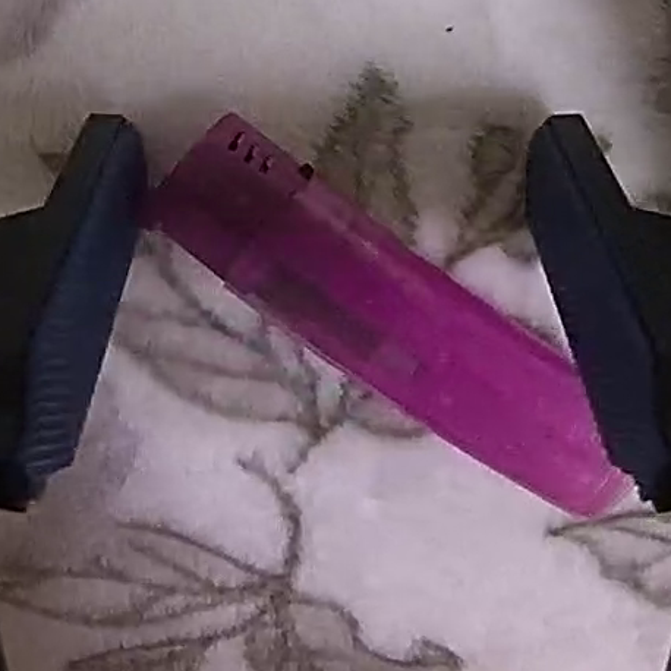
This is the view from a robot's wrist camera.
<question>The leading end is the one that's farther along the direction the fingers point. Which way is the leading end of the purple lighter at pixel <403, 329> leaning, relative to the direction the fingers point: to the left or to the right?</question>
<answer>Left</answer>
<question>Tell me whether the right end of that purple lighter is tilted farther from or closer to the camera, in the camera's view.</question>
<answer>Farther</answer>
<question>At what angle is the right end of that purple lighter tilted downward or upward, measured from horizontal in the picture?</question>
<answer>Down by 36 degrees</answer>
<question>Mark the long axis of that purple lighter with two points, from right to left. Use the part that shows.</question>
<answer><633, 484> and <182, 157></answer>
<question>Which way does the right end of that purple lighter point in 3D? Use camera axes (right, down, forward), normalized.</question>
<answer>(0.78, 0.61, 0.08)</answer>
